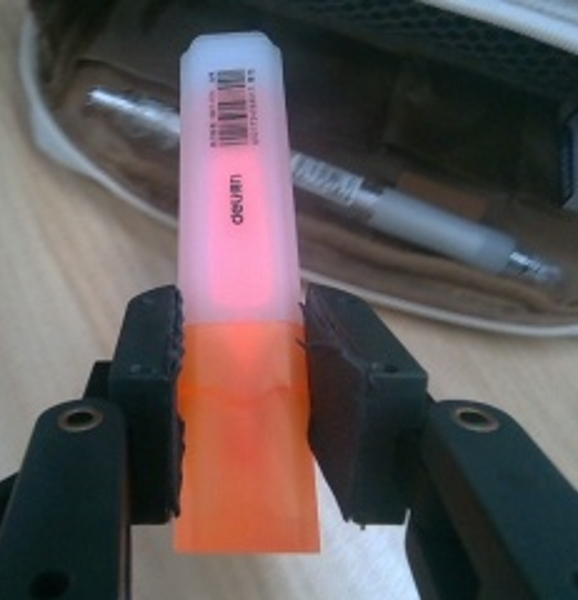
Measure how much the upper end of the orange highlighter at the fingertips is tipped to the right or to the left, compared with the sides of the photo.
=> left by 2 degrees
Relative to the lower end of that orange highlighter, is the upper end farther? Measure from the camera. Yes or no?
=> yes
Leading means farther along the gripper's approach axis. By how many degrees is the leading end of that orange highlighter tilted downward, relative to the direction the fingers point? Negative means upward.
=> -45
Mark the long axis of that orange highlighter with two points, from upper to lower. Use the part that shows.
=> (x=230, y=34) and (x=249, y=551)
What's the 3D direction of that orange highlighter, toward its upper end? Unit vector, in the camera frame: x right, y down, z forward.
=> [-0.07, -0.89, 0.44]
